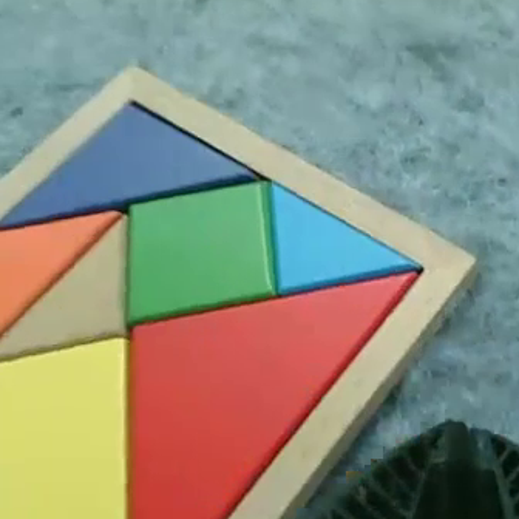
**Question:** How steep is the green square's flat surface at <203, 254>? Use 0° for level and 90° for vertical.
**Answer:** 2°.

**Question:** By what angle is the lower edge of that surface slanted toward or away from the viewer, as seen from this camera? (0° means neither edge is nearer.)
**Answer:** 34° toward.

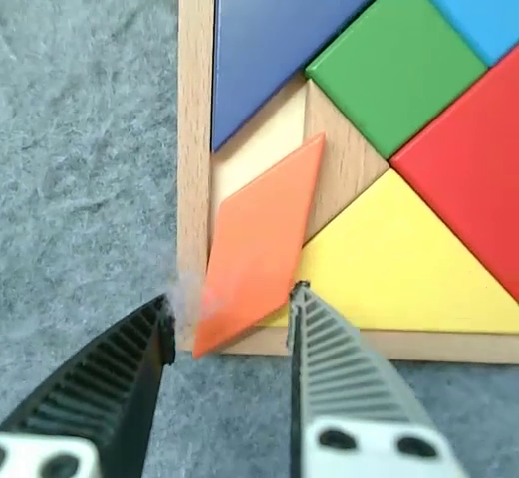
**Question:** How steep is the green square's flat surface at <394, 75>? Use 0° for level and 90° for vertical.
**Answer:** 2°.

